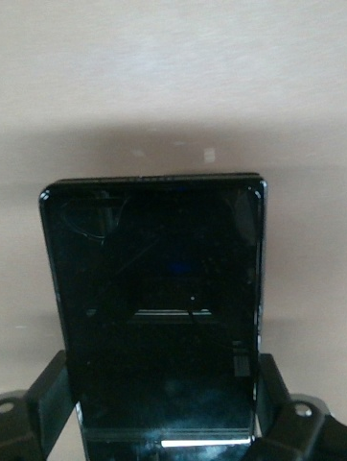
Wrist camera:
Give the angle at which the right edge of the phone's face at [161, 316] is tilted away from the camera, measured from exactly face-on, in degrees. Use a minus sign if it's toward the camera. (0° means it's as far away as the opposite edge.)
-6
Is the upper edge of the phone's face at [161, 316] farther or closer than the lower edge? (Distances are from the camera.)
closer
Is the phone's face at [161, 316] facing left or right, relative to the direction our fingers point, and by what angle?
1° left
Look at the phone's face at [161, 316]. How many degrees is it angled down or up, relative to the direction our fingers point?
10° down
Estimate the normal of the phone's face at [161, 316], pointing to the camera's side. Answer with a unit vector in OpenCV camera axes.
x=-0.06, y=0.29, z=-0.96
